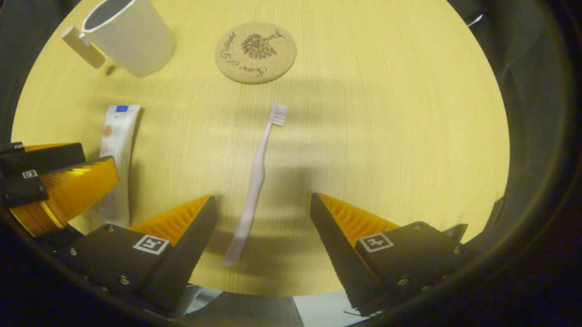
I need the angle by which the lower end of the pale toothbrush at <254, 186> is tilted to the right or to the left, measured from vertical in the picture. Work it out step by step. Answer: Ends: lower <232, 267>; upper <274, 103>
Result: to the left by 14°
